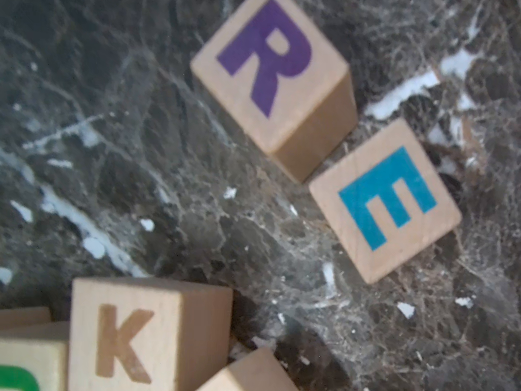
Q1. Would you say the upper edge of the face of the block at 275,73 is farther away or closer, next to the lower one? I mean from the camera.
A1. Farther away.

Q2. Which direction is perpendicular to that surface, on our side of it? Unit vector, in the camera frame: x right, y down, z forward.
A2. x=-0.35, y=-0.19, z=-0.92

